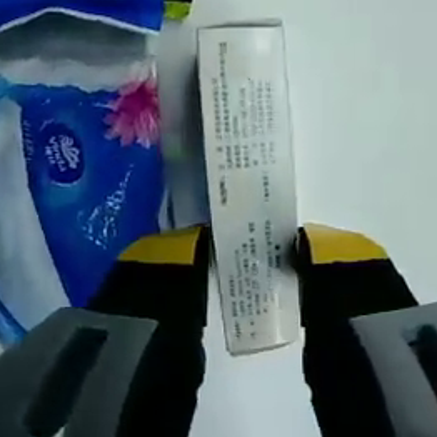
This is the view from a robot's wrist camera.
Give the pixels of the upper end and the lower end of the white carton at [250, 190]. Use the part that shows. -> [237, 25] and [263, 353]
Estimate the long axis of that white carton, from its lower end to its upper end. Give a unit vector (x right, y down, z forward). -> (-0.08, -0.98, -0.20)
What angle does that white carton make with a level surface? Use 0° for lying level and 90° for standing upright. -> 8°
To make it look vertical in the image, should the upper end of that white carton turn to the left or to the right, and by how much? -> turn it to the right by 5°
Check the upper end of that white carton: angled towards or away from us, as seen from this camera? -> towards us
